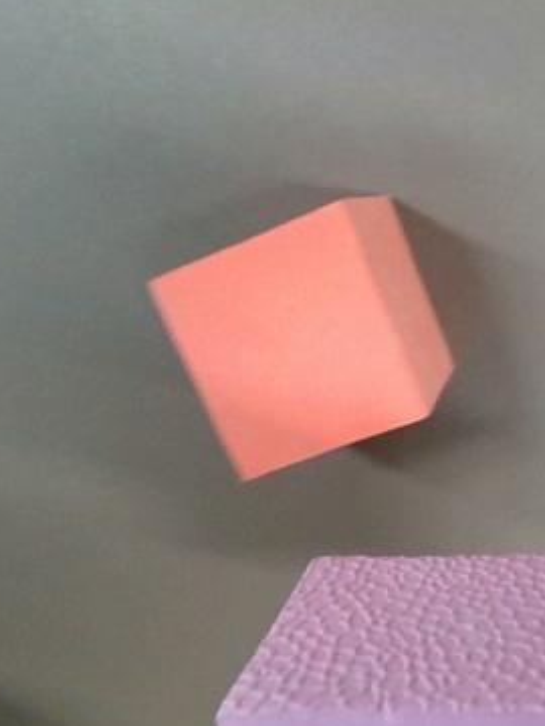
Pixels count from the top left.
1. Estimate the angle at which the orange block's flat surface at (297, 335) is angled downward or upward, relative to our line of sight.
12 deg downward.
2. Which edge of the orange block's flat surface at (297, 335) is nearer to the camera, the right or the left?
The right edge.
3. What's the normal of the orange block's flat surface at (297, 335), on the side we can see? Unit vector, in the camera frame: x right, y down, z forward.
x=-0.34, y=0.23, z=-0.91
